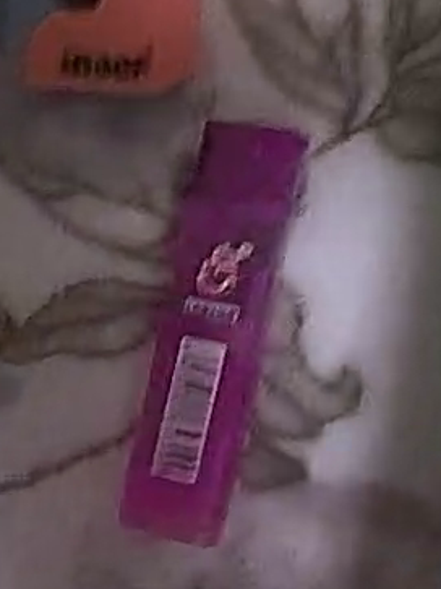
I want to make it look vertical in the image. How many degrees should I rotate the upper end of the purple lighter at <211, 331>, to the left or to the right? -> Turn it 11° left
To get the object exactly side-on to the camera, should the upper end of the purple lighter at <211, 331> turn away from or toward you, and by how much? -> Turn it 1° toward me
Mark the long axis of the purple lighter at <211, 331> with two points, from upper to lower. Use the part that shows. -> <249, 121> and <169, 538>
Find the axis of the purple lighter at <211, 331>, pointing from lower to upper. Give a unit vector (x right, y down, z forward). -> x=0.18, y=-0.98, z=0.05
